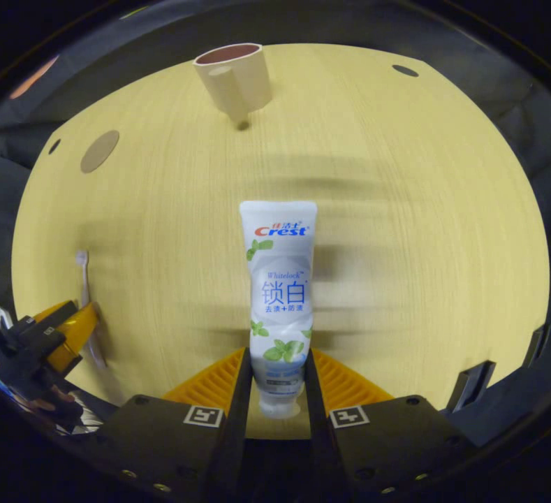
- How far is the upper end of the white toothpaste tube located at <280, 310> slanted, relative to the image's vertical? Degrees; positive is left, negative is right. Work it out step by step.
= Ends: upper <281, 200>; lower <276, 418>
Result: -1
